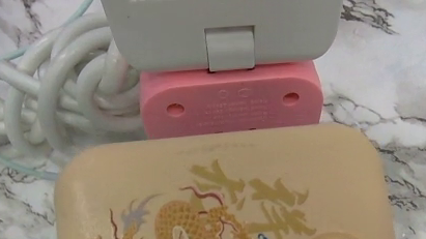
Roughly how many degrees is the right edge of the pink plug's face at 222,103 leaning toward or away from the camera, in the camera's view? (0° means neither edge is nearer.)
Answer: Toward by 2°
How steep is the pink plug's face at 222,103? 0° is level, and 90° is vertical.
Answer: 64°
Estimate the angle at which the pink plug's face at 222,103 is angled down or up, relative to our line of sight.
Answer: Down by 42°
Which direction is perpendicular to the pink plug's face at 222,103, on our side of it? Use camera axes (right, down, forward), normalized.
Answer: x=-0.04, y=0.70, z=-0.72
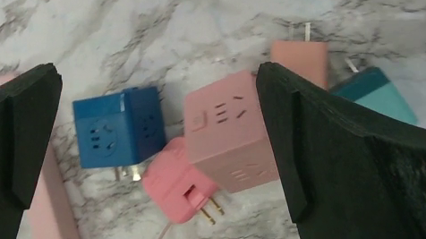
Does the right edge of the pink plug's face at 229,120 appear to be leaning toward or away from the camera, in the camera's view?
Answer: Toward
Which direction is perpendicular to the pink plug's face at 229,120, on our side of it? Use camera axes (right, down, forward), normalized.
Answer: x=-0.39, y=-0.46, z=-0.80
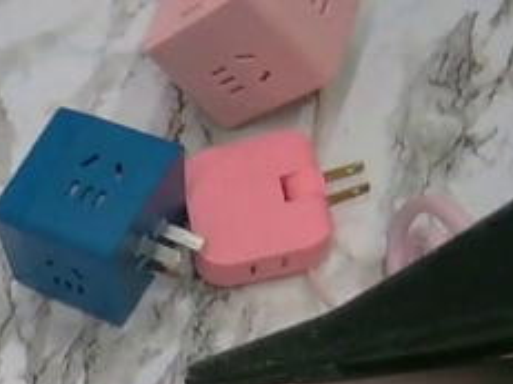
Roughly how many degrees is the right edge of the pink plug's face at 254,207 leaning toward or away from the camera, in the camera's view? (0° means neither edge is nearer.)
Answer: Away by 3°
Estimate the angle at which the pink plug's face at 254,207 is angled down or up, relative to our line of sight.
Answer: Up by 36°
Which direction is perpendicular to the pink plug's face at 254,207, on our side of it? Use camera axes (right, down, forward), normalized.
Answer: x=0.05, y=-0.61, z=-0.79
